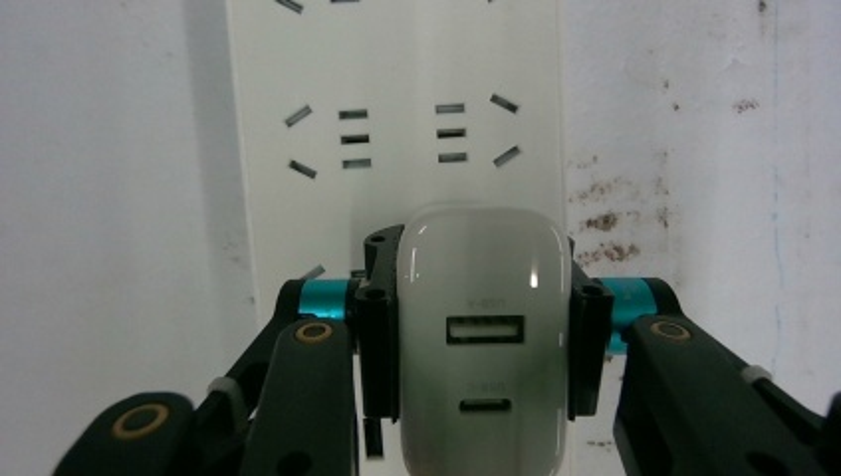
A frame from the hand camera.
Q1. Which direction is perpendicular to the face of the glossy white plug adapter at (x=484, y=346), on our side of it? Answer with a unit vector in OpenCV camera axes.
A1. (0.00, 0.12, -0.99)

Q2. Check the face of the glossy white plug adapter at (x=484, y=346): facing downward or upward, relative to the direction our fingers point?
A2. Up

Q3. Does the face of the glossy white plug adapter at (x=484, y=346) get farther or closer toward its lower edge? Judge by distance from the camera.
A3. Farther

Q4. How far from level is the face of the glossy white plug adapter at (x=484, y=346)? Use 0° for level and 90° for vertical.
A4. 1°

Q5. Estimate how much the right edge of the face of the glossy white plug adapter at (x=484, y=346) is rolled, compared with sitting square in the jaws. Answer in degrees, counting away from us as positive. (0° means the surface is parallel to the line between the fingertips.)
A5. 0

